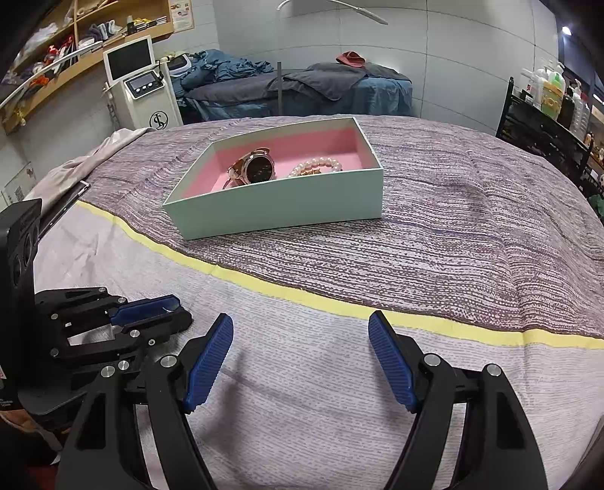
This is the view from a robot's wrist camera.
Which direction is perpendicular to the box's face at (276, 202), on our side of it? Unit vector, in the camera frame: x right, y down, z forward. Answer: [-0.04, 0.73, -0.68]
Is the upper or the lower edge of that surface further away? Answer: the lower edge
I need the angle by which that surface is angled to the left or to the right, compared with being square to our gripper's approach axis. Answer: 2° to the left
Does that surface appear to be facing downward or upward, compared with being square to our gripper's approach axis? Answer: downward
